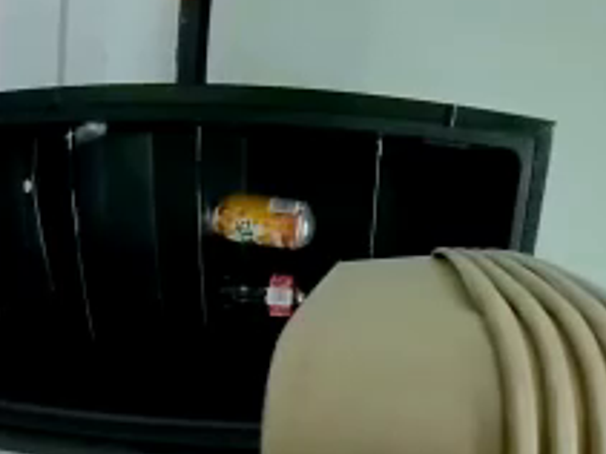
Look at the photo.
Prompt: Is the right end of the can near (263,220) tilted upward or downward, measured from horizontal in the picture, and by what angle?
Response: downward by 6 deg

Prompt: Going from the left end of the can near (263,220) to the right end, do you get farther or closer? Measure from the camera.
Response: closer

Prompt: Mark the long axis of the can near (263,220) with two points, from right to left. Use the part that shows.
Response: (315,226) and (210,214)

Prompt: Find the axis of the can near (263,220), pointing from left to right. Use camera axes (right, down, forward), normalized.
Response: x=0.99, y=0.11, z=-0.11

